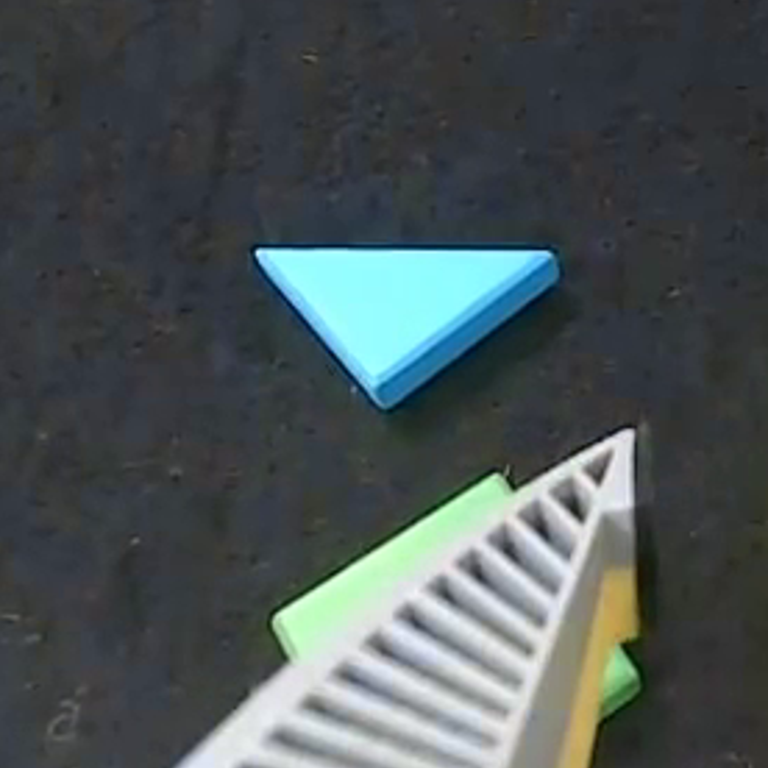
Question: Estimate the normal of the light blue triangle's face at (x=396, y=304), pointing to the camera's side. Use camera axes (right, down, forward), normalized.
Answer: [-0.30, -0.48, -0.82]

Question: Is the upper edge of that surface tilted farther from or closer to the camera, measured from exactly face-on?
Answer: farther from the camera

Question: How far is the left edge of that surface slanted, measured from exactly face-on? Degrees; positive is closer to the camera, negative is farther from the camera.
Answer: -20

